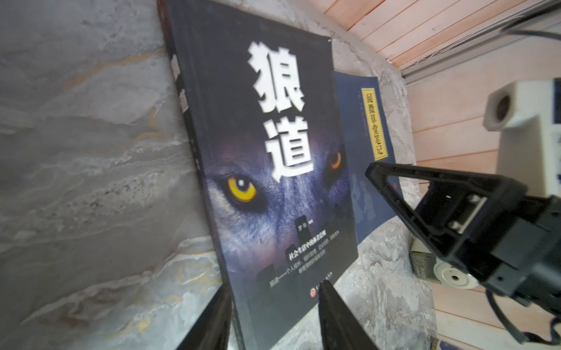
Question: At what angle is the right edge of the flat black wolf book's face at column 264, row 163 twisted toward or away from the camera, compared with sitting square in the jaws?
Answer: 39 degrees away from the camera.

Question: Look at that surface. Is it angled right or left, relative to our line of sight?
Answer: Right.

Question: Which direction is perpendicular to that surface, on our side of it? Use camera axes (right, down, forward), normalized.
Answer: [0.65, -0.06, -0.76]

